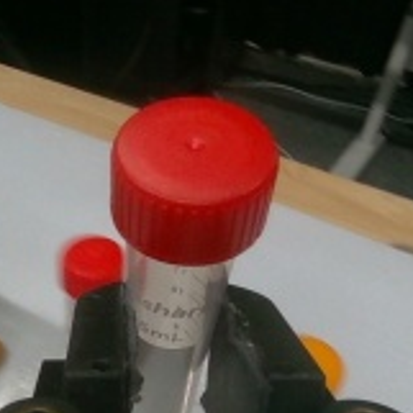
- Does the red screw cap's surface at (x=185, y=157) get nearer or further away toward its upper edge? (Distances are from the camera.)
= Further away
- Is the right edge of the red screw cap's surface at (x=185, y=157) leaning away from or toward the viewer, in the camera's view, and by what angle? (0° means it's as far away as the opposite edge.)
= Away by 2 degrees
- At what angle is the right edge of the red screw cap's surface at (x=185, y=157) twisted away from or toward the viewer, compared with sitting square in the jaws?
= Toward by 4 degrees
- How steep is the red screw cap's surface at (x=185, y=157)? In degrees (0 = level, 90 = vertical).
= 13 degrees
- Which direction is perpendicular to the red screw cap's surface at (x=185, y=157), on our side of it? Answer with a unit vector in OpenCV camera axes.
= [0.06, -0.67, -0.74]
